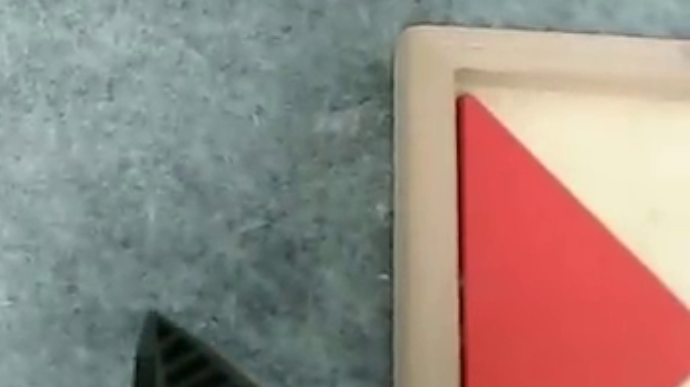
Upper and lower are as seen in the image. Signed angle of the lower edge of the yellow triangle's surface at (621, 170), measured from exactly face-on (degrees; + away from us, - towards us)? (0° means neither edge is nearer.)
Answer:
-13
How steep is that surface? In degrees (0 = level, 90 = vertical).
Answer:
1°
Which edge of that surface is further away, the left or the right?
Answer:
the right edge
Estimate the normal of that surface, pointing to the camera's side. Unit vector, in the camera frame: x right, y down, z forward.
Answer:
[0.24, -0.18, -0.95]
